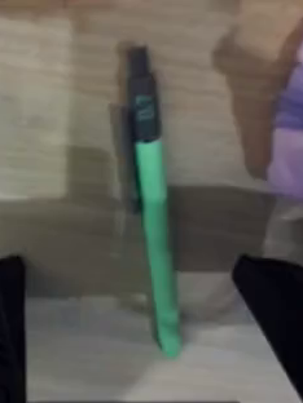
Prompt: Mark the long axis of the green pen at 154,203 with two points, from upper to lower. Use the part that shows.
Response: 135,46 and 172,356

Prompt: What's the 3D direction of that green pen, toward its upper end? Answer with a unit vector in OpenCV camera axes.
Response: x=-0.11, y=-0.87, z=-0.47

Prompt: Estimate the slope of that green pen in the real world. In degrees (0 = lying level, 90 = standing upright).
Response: 1°.

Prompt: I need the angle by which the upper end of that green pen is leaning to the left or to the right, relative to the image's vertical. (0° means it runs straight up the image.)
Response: 7° left.

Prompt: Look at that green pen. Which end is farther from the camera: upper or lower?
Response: Lower.

